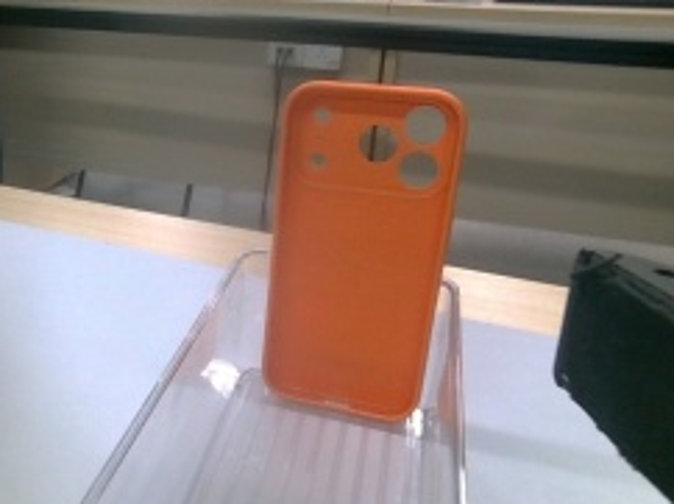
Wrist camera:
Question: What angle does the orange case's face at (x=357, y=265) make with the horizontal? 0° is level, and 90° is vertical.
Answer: 80°.

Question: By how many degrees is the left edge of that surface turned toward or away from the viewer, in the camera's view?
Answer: 4° away.

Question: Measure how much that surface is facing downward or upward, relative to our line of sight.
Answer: 17° down.

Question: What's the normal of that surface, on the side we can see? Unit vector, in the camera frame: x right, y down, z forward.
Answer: [-0.10, 0.28, -0.96]

